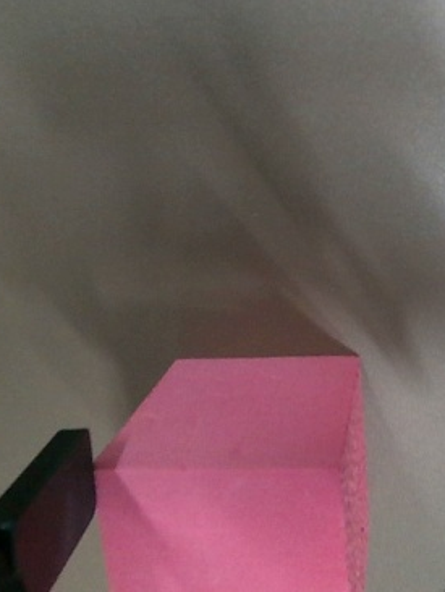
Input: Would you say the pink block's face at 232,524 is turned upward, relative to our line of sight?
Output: no
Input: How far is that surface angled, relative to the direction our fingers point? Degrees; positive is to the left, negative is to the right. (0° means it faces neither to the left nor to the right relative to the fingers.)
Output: 7
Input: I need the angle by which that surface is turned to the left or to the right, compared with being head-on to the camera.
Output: 16 degrees left
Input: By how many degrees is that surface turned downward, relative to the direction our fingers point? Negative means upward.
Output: 0
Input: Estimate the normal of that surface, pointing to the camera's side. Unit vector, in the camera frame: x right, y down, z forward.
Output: x=-0.25, y=0.25, z=-0.94
